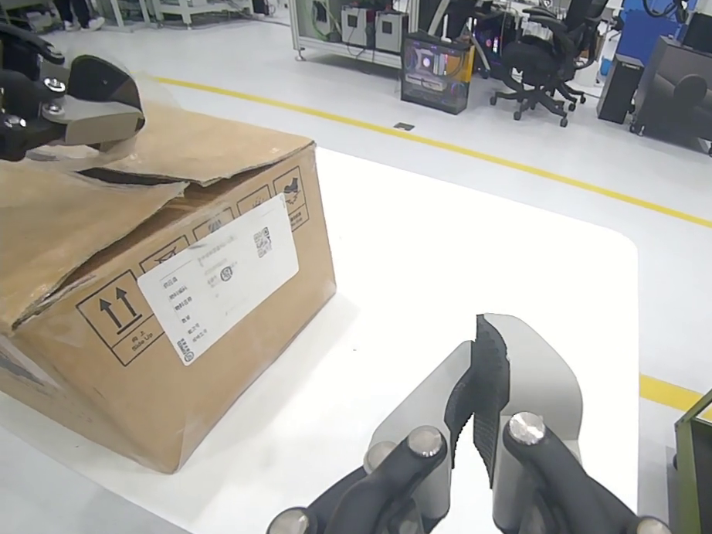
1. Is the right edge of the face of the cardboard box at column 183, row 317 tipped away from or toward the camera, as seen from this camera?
Away
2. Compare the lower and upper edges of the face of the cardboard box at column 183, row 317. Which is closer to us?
Upper
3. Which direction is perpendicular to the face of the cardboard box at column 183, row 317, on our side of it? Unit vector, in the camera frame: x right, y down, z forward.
[0.86, 0.26, -0.44]
